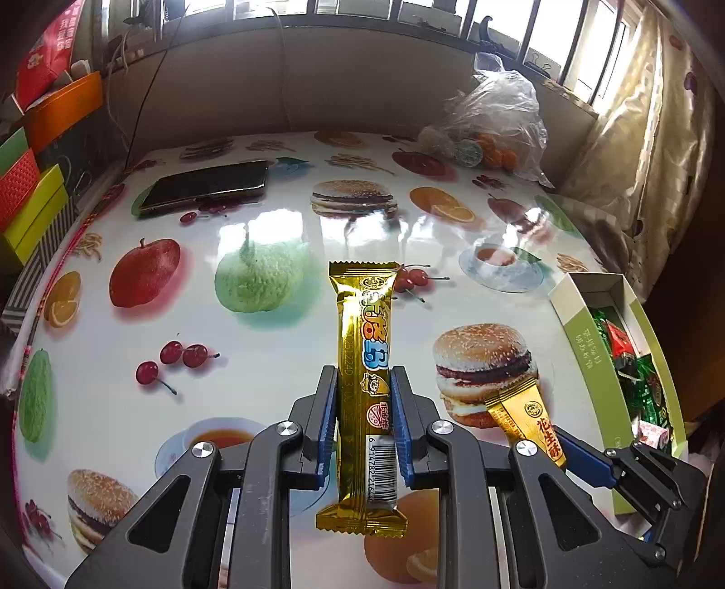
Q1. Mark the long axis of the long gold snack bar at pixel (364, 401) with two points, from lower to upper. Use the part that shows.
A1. (365, 538) and (362, 262)

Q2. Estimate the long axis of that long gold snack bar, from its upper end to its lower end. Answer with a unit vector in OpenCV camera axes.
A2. x=0.01, y=0.87, z=-0.49

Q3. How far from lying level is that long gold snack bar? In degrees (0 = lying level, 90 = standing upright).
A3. 8 degrees.

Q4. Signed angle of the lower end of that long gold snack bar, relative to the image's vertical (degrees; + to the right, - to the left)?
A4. 1

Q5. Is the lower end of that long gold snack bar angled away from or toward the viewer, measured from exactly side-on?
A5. Toward.

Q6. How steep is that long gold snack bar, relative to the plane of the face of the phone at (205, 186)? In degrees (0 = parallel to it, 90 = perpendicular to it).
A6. 7 degrees.

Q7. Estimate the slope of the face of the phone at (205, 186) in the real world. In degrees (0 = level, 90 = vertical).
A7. 2 degrees.

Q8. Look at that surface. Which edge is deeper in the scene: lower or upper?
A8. Upper.

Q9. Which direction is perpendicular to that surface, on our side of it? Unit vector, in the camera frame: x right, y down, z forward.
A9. x=0.11, y=-0.58, z=-0.81

